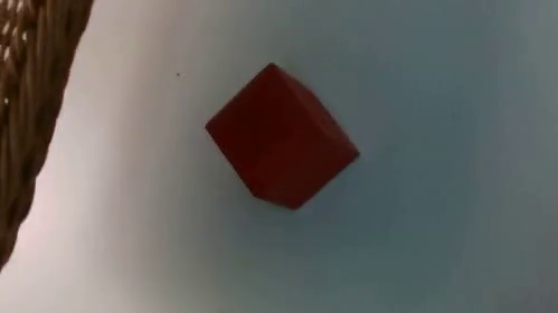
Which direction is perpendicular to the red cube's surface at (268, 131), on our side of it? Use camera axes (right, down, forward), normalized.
x=-0.44, y=-0.21, z=-0.87
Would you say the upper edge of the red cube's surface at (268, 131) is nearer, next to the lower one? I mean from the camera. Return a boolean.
False
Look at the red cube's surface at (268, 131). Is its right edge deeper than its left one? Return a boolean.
False
